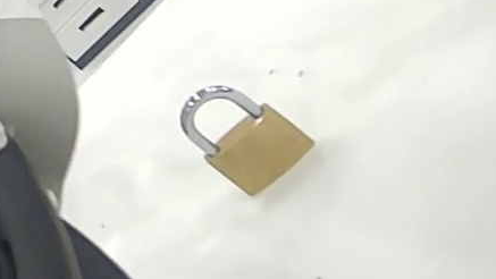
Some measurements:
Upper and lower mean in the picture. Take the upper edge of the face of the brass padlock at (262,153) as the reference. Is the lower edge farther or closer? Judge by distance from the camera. Farther.
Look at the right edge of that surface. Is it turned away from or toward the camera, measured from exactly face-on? Away.
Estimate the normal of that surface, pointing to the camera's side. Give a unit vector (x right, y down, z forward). x=0.23, y=0.34, z=-0.91
